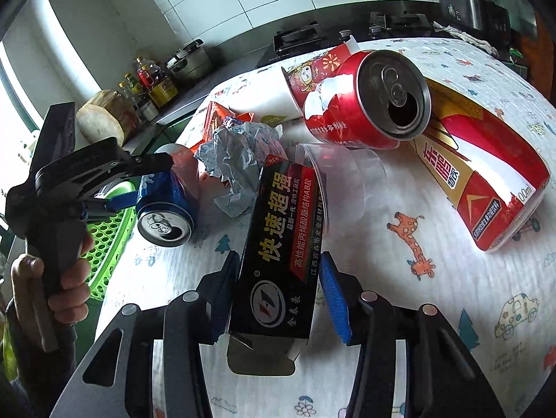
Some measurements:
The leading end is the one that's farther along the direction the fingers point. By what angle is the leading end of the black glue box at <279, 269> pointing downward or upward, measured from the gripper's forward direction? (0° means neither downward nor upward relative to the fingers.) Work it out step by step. Ends: upper <295, 158>; lower <261, 377>
Axis, lower to upper (right, down, forward): (0.15, -0.89, 0.42)
Fingers: (0.00, -0.28, 0.96)
Result: 48 degrees up
